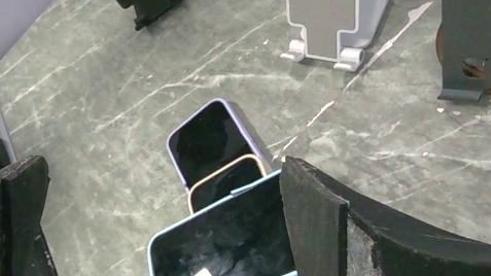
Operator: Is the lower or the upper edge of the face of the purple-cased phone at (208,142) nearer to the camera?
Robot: Lower
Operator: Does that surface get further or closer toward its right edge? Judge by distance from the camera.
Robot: Closer
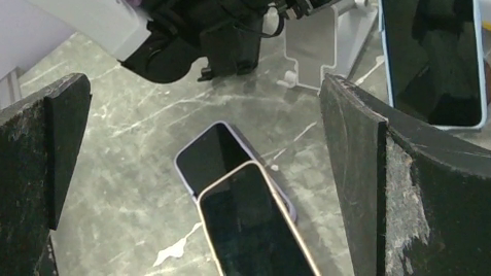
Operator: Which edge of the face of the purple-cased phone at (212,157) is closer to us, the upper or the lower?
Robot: Lower
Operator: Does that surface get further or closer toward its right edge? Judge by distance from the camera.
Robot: Closer
